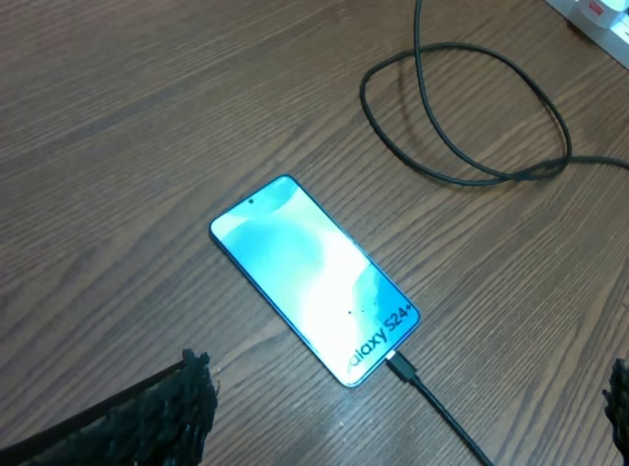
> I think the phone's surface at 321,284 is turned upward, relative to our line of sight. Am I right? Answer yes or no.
Yes
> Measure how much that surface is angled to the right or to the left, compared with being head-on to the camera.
0 degrees
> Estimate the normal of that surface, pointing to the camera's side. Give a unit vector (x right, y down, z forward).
(-0.01, -0.38, -0.93)
